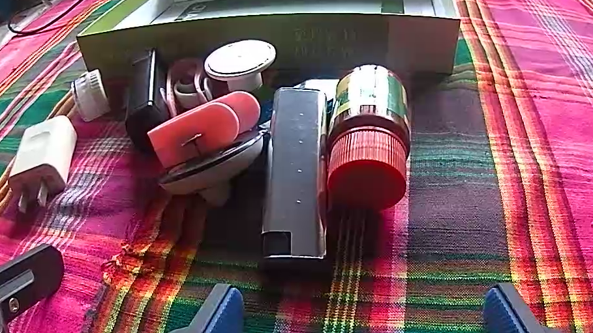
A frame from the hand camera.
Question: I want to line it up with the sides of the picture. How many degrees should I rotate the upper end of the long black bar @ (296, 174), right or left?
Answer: turn it 2° left

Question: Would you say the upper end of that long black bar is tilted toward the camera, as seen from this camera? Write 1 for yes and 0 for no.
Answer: 0

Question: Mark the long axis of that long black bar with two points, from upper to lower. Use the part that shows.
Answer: (301, 81) and (294, 267)

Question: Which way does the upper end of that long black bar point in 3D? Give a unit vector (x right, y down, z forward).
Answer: [0.03, -0.83, 0.56]

